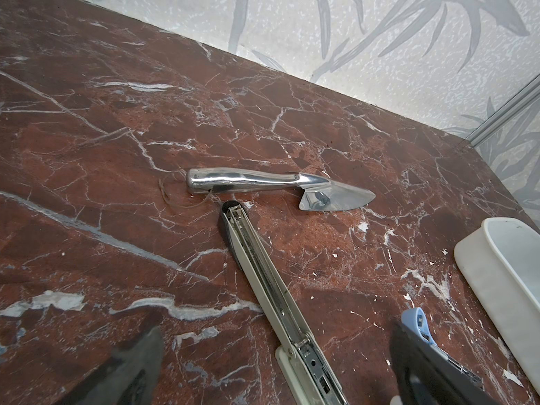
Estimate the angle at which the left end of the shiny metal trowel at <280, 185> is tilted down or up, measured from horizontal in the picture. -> 9 degrees up
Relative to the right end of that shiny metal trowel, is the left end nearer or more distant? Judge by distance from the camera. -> Nearer
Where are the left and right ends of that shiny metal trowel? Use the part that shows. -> <187, 171> and <374, 200>
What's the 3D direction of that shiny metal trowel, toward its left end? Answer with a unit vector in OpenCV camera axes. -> [-0.90, -0.10, -0.42]
